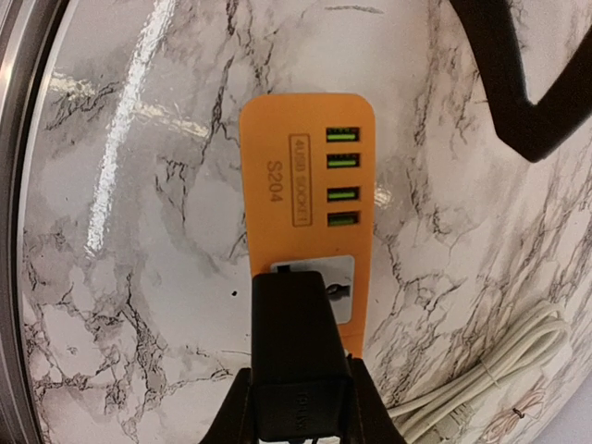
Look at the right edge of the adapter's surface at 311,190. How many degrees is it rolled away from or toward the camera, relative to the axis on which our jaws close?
away from the camera by 7 deg
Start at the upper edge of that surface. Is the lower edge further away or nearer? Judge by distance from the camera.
further away
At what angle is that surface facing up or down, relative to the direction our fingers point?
up by 8 deg
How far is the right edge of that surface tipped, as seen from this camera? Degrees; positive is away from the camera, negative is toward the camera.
12
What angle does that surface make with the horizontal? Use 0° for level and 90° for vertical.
2 deg
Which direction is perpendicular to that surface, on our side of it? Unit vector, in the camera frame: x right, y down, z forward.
x=0.15, y=0.31, z=-0.94
